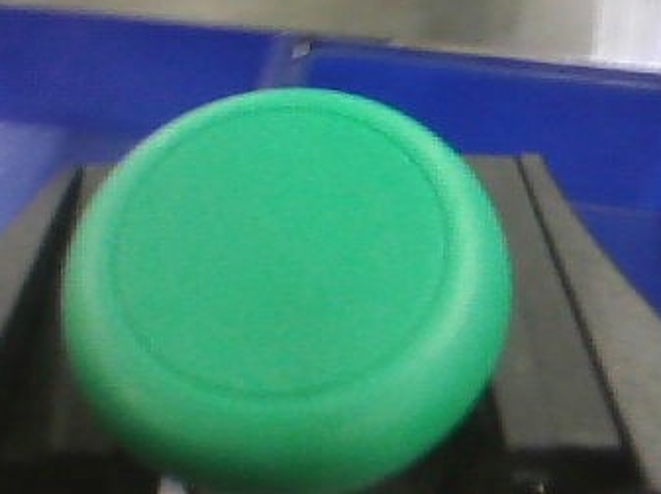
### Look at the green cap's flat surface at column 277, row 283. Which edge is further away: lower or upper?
upper

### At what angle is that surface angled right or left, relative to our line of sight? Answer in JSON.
{"direction": "left", "degrees": 6}

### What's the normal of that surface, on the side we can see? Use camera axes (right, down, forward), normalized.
x=-0.05, y=-0.61, z=-0.79

